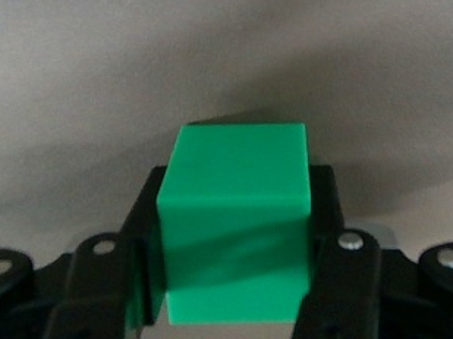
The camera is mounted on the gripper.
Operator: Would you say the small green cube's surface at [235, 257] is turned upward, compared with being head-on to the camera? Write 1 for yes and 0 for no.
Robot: 0
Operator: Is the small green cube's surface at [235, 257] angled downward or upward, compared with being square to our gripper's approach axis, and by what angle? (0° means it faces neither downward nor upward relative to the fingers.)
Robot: 5° down
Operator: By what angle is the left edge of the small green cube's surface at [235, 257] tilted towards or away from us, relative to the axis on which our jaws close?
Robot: 2° away
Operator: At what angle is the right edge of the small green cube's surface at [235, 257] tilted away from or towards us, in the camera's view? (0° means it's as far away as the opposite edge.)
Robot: 7° towards
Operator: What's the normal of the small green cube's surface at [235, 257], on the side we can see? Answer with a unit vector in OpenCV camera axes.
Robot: x=-0.11, y=0.49, z=-0.87
